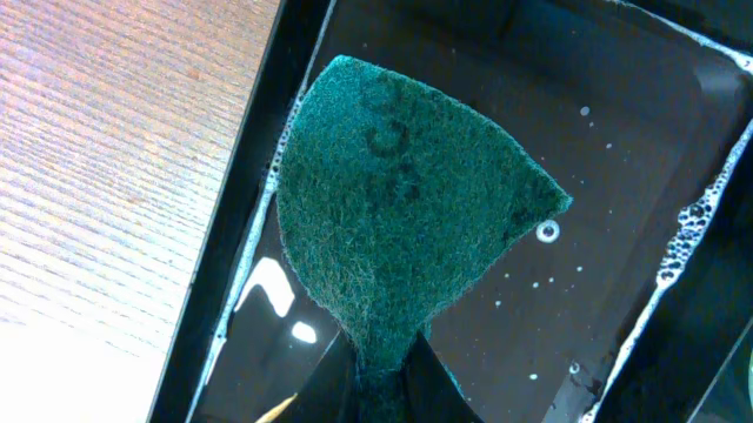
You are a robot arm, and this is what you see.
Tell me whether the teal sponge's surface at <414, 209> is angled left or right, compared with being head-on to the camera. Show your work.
Normal (right, down, forward): x=0.08, y=-0.16, z=-0.98
Result: right
